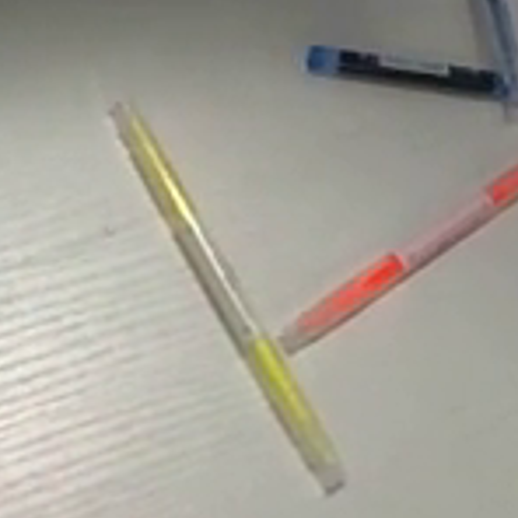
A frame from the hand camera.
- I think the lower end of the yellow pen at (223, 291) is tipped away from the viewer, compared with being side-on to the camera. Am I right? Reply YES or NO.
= NO
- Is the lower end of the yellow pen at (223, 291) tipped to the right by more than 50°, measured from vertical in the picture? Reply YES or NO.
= NO
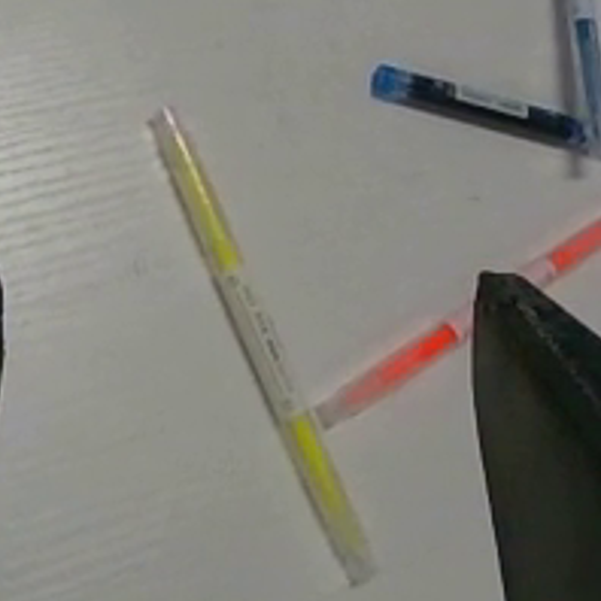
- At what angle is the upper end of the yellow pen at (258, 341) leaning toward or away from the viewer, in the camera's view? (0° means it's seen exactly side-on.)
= 3° toward
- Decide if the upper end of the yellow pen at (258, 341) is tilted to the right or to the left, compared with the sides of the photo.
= left
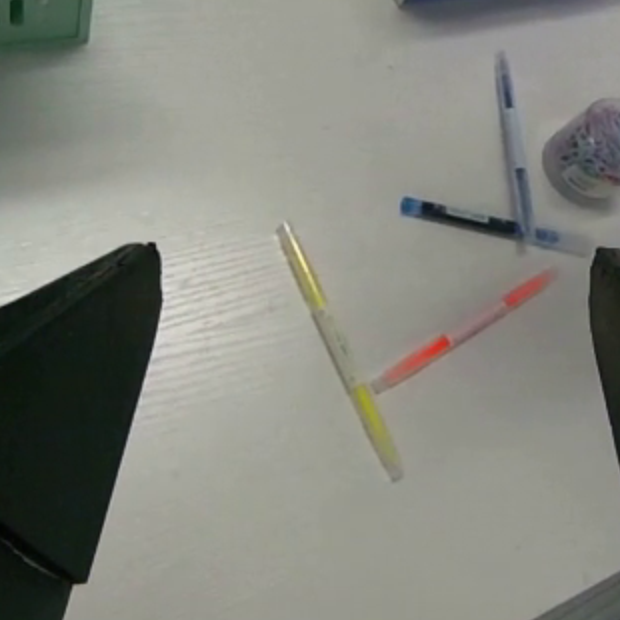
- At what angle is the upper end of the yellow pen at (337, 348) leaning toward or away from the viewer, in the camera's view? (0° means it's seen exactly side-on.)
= 2° away
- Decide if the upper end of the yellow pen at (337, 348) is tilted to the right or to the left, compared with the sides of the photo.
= left
